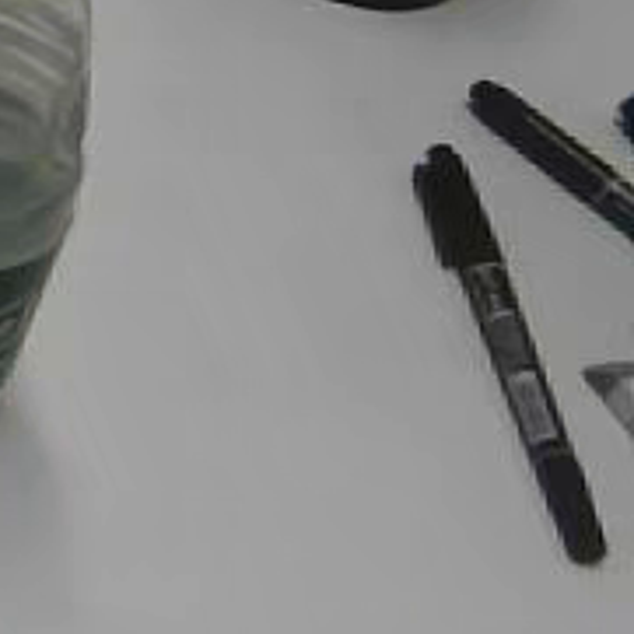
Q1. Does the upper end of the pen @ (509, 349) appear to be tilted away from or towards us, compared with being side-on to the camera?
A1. away from us

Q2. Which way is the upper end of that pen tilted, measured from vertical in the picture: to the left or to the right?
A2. to the left

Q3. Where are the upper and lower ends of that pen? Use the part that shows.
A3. (430, 147) and (593, 562)

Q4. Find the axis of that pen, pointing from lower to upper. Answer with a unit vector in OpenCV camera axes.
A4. [-0.21, -0.76, 0.61]

